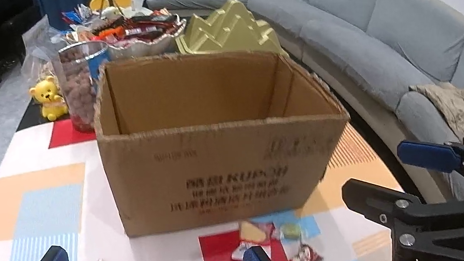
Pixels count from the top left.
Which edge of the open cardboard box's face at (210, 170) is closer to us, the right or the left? The left edge.
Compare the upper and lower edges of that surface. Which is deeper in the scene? The lower edge.
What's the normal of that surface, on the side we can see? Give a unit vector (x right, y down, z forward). (0.31, 0.63, -0.71)
